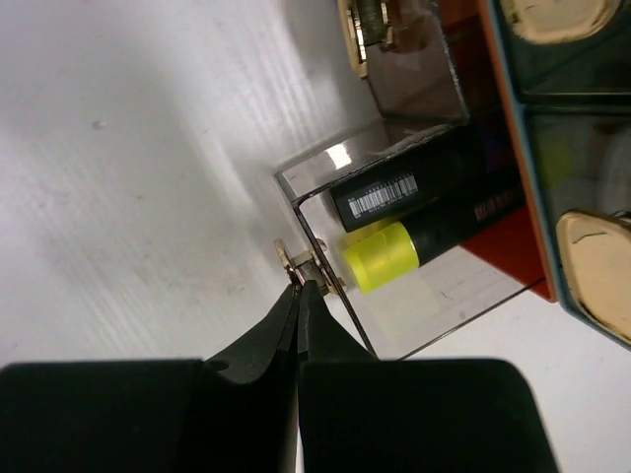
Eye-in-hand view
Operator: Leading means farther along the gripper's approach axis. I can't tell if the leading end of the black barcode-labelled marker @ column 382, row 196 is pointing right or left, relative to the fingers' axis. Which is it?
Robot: right
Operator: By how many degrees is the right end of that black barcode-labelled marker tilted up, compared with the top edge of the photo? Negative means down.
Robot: 24
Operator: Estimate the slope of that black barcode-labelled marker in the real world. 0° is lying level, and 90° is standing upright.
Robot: 5 degrees
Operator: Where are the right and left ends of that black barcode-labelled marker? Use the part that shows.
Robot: column 415, row 181 and column 350, row 210
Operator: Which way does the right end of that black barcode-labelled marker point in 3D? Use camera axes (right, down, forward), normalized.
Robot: [0.92, -0.40, 0.02]
